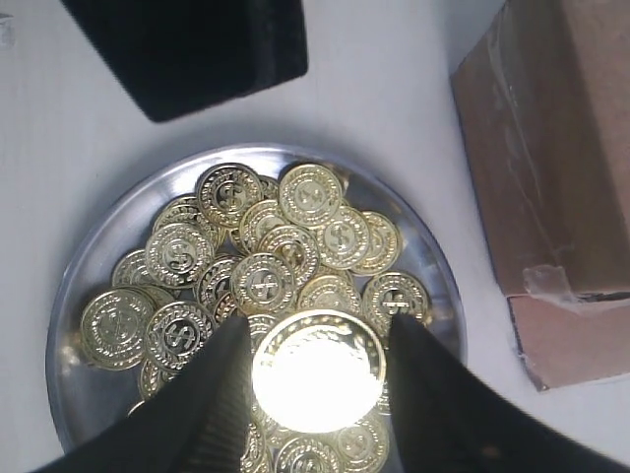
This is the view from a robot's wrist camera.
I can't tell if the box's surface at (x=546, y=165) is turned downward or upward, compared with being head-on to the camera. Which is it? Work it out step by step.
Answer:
Normal (right, down, forward): (-0.98, 0.17, -0.12)
Result: Down.
